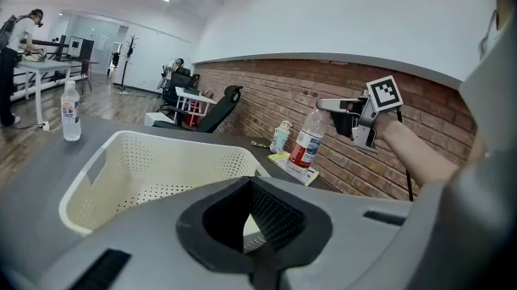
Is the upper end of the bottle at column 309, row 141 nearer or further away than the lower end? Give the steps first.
Ends: upper column 322, row 110; lower column 295, row 171
Axis, lower to upper (right, down, forward): (0.34, -0.87, -0.35)
Result: Nearer.
